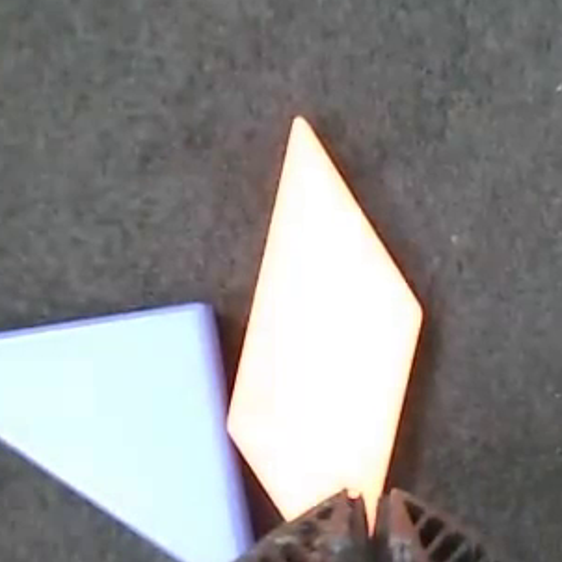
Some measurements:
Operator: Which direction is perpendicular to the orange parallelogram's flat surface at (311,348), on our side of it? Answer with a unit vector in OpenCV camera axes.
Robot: x=-0.33, y=-0.14, z=-0.93
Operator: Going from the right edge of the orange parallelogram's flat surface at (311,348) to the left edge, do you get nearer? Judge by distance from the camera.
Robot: no
